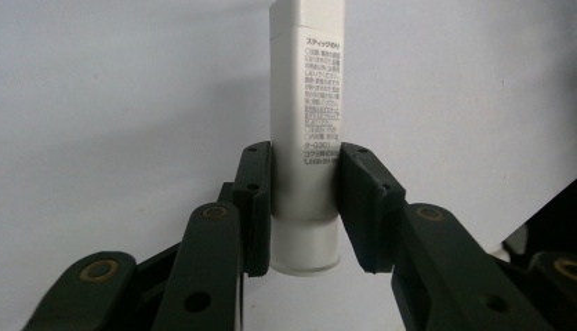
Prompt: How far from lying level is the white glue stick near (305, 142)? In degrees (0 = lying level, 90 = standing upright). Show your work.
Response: Ends: lower (302, 274); upper (308, 0)
Axis, upper to lower (right, down, forward): (-0.02, 1.00, 0.05)
Up: (0.47, 0.09, -0.88)
Result: 2 deg

